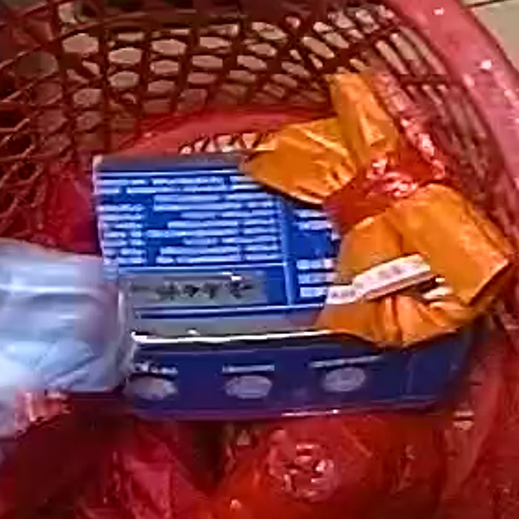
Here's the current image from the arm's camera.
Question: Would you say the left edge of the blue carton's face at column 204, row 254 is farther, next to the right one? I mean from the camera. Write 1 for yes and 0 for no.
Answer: 1

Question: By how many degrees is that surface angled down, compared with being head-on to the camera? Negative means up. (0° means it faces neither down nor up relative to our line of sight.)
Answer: -21

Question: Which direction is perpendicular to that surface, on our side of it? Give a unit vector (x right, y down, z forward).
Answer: (-0.15, -0.34, -0.93)

